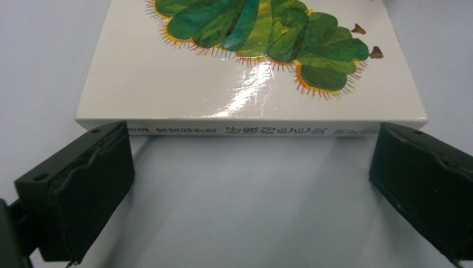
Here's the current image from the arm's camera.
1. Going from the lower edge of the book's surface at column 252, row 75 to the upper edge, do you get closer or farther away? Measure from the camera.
Farther away
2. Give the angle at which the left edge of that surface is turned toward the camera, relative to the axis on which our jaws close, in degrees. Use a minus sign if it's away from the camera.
1
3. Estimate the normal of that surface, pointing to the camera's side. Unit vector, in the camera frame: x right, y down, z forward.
[0.01, -0.40, -0.92]
